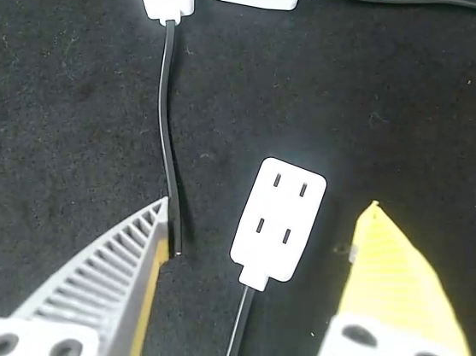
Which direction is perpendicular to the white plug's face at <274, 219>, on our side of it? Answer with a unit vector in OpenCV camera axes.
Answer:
x=0.01, y=-0.19, z=-0.98
